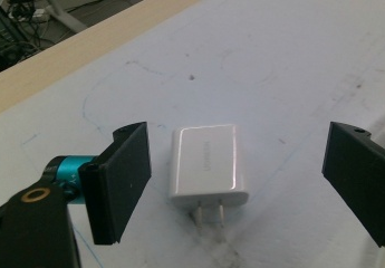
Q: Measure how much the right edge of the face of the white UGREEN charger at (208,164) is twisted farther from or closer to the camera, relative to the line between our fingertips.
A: closer by 4°
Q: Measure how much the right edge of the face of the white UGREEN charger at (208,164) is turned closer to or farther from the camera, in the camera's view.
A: closer by 6°
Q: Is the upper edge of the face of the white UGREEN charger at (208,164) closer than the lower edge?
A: no
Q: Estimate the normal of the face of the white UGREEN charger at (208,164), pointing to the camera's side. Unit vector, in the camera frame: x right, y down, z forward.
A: (-0.14, -0.56, -0.82)
